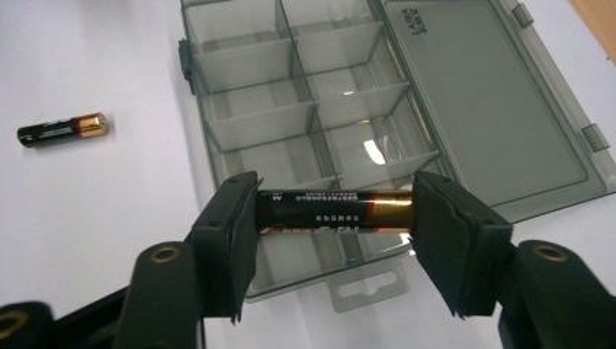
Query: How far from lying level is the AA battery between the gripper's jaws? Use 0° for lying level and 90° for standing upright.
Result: 5°
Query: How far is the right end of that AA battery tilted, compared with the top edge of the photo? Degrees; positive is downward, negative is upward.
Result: 1
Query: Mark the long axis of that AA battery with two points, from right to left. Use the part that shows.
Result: (413, 211) and (256, 209)
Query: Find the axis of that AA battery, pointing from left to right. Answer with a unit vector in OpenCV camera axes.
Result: (1.00, 0.01, -0.02)
